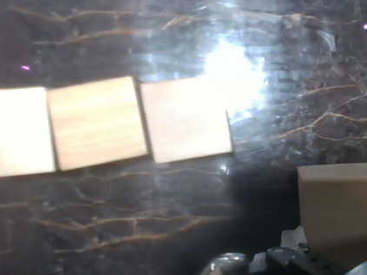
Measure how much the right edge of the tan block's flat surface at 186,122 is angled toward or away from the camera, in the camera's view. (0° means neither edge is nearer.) 7 degrees toward
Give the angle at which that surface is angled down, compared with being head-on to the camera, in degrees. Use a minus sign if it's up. -2
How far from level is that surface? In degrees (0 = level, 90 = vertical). 1 degree
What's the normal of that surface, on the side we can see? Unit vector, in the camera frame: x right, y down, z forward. [-0.13, 0.01, -0.99]
